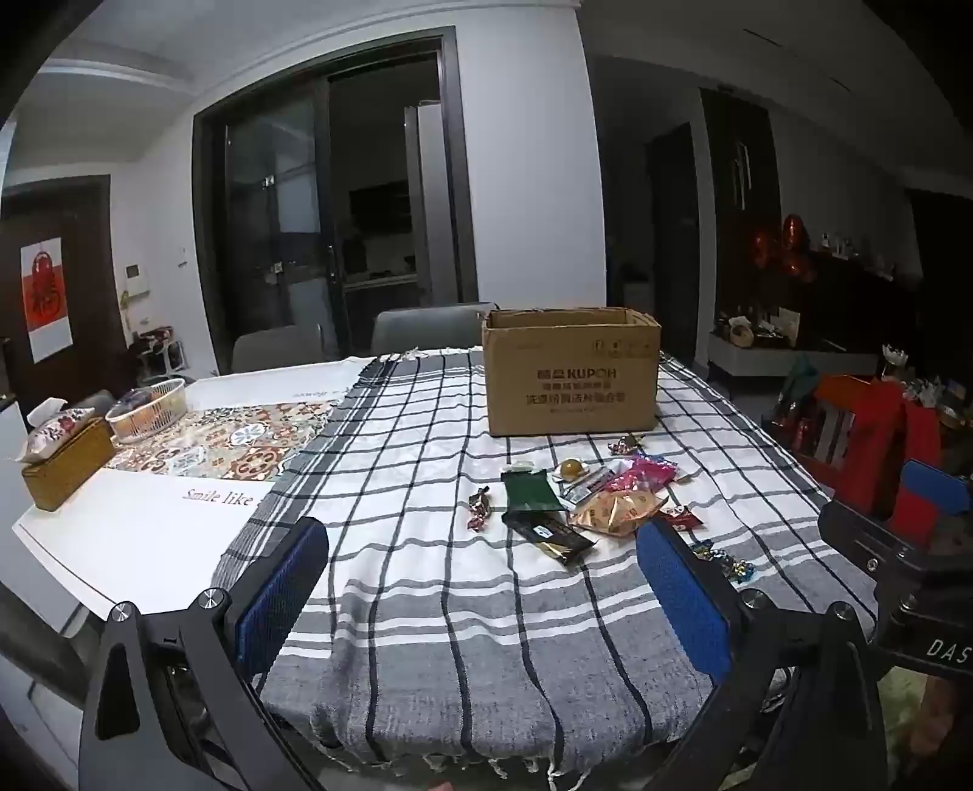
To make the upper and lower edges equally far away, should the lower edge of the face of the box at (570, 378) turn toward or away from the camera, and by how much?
turn it 21 deg toward the camera

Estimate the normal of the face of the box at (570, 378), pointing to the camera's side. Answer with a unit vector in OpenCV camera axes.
x=-0.07, y=0.40, z=-0.92

